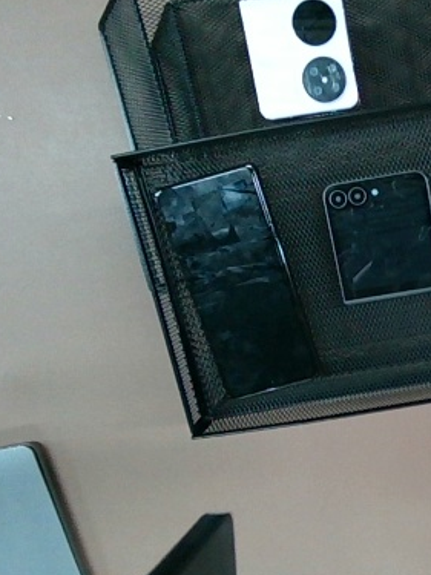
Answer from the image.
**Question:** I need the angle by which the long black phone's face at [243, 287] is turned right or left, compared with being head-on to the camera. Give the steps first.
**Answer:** Normal (right, down, forward): (-0.34, 0.20, -0.92)
Result: Left by 18 deg

